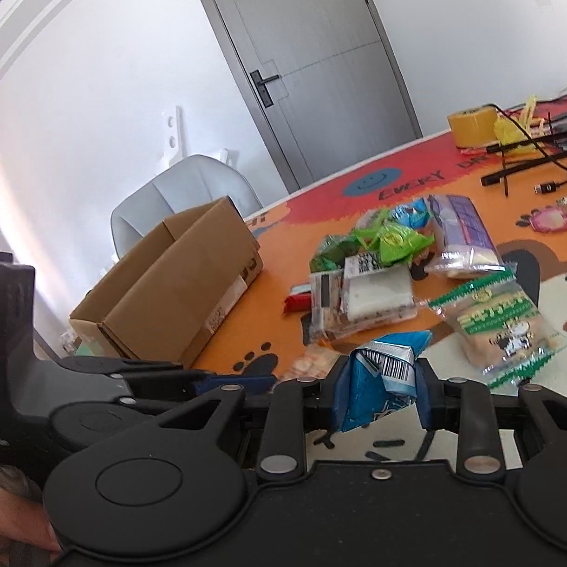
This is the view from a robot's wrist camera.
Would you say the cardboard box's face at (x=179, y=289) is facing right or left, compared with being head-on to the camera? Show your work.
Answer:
Normal (right, down, forward): (0.70, -0.11, -0.70)
Result: right
